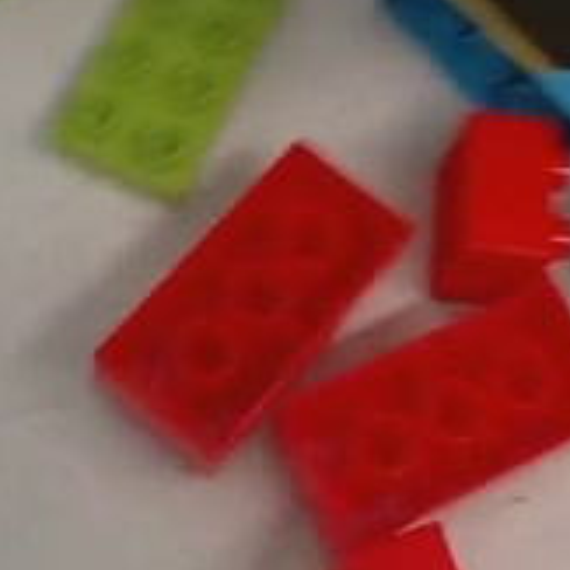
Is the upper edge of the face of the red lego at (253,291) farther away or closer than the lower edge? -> Farther away.
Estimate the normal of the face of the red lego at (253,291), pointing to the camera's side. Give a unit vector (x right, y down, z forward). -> x=0.19, y=-0.30, z=-0.94
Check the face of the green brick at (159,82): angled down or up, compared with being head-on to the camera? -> Up.
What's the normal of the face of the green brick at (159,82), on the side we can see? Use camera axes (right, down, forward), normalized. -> x=0.12, y=-0.34, z=-0.93
